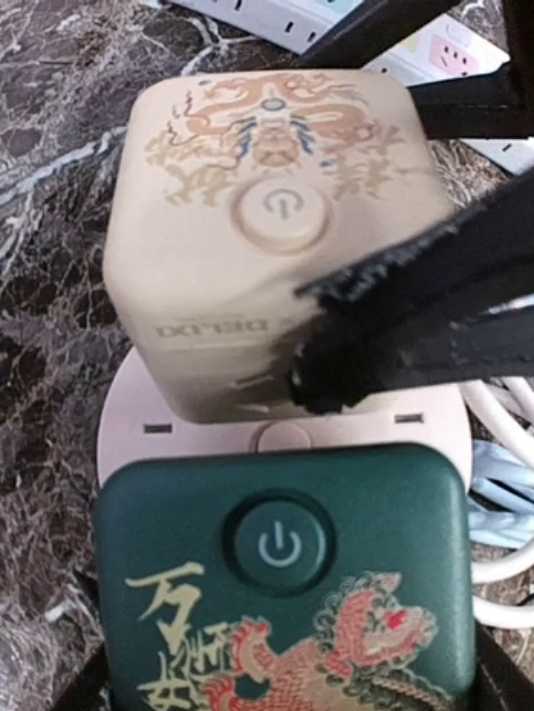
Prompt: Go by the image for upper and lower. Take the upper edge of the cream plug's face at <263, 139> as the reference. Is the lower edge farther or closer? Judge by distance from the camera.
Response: Closer

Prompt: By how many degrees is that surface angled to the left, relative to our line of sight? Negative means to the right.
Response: 4

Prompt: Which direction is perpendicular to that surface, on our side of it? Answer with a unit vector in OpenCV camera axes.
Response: (-0.04, -0.42, -0.90)

